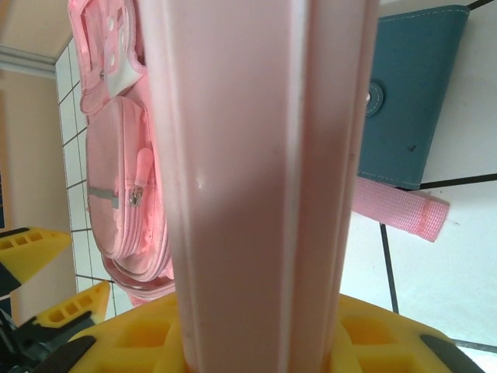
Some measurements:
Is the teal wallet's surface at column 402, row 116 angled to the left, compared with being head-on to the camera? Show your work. Normal (right, down, forward): [-0.67, -0.01, -0.74]
Result: yes
